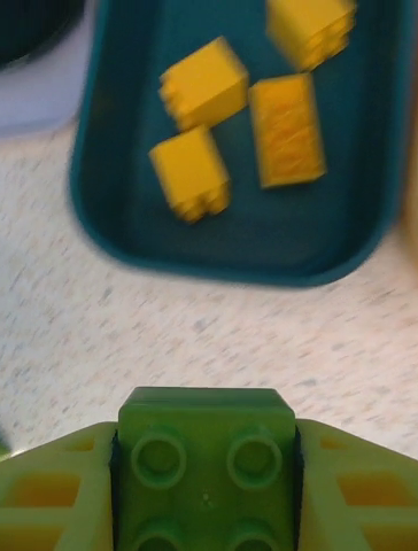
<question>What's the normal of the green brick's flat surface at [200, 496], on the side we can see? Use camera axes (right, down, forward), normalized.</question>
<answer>x=0.01, y=-0.08, z=-1.00</answer>
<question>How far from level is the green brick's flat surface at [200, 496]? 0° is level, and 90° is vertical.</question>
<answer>9°.</answer>
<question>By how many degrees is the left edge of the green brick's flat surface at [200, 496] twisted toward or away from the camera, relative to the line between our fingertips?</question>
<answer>0°.</answer>
